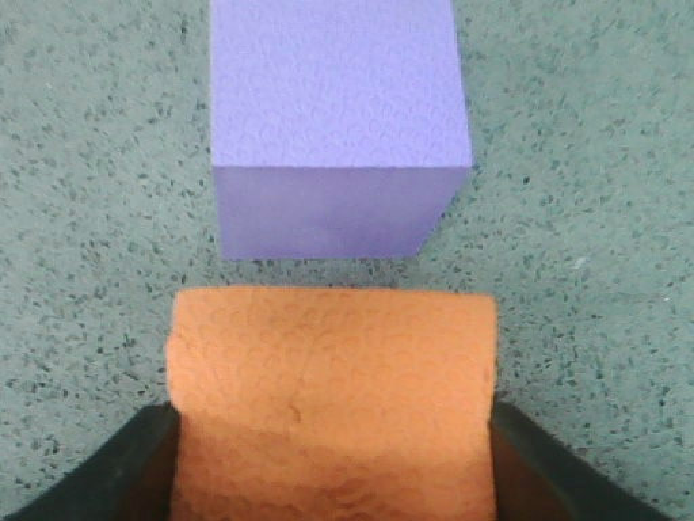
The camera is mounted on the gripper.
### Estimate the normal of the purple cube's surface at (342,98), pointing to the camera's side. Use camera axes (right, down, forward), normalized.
(0.11, -0.37, -0.92)

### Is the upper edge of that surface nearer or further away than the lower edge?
Further away.

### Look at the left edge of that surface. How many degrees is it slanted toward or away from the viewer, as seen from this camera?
7° toward the viewer.

